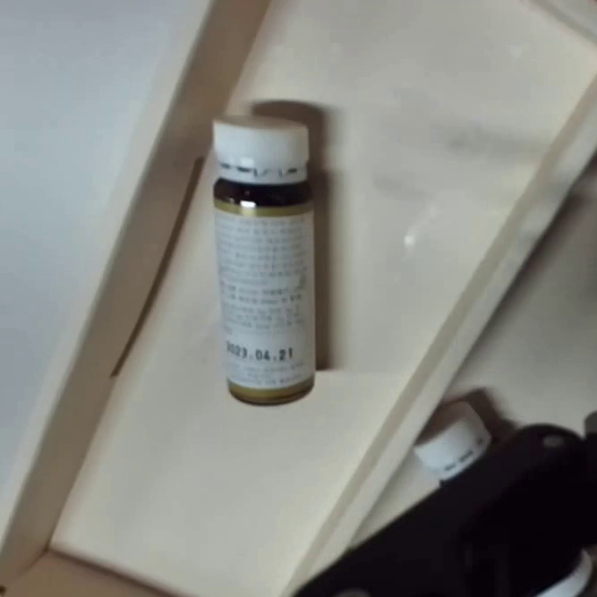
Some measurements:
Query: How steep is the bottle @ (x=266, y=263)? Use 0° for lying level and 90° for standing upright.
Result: 0°
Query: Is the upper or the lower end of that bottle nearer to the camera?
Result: upper
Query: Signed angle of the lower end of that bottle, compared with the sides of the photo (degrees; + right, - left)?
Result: 0
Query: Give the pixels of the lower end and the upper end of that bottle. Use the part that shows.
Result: (x=265, y=404) and (x=267, y=117)
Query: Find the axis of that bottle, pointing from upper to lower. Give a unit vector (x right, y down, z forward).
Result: (-0.03, 0.92, 0.40)
